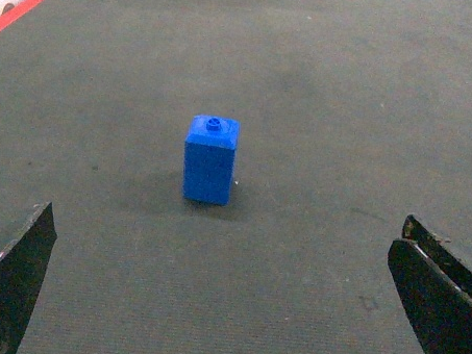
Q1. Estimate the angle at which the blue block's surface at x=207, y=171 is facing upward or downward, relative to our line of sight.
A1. 38 deg downward

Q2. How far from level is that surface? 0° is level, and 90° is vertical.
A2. 89 deg

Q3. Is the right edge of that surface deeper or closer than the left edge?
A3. closer

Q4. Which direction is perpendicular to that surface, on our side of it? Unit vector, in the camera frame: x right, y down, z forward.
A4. [-0.11, 0.62, -0.78]

